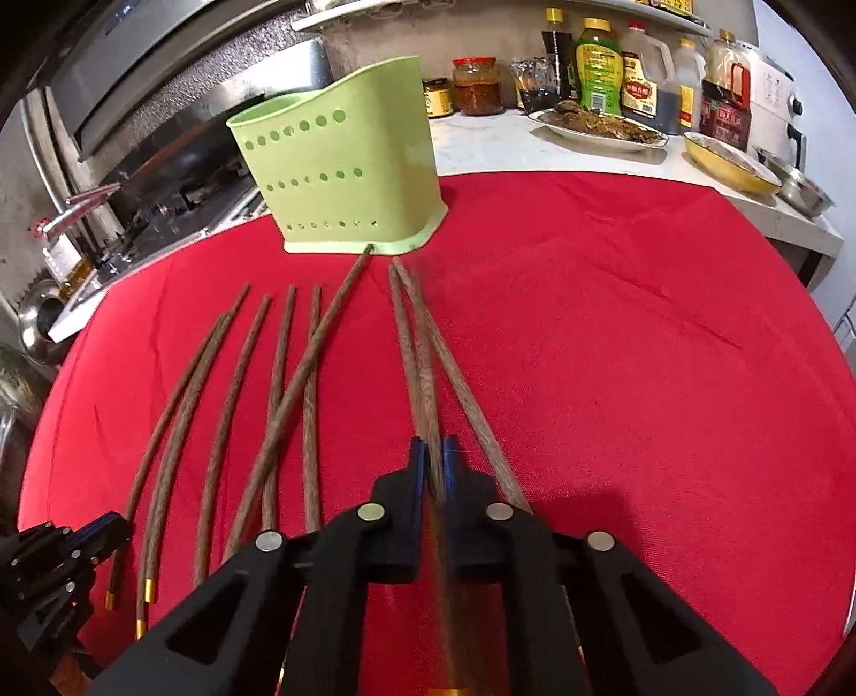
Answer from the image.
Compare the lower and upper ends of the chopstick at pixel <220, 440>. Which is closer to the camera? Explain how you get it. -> Ends: upper <269, 295>; lower <199, 588>
Axis, lower to upper (right, down, forward): (-0.03, -0.77, 0.63)
Result: lower
